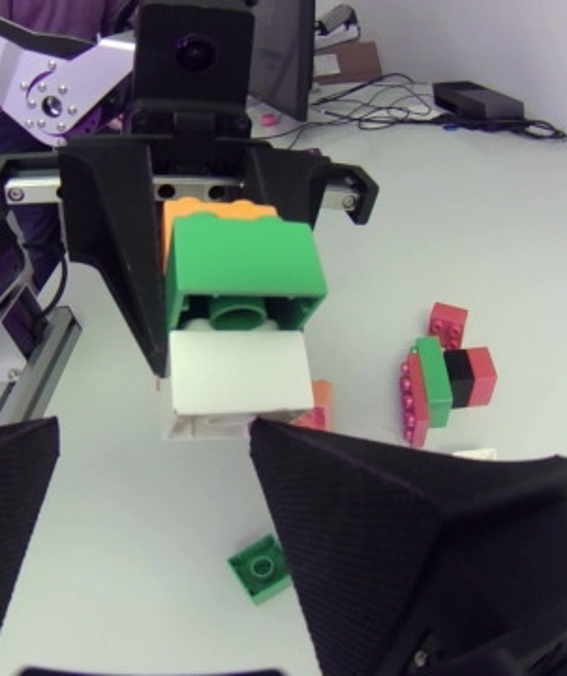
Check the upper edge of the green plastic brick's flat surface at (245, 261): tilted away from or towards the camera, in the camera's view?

Away from the camera.

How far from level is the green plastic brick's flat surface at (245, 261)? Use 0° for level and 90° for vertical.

33 degrees.

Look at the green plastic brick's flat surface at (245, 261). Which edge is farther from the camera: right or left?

The right edge.

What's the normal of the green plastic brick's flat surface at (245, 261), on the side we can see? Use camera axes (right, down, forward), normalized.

(0.30, -0.42, -0.86)

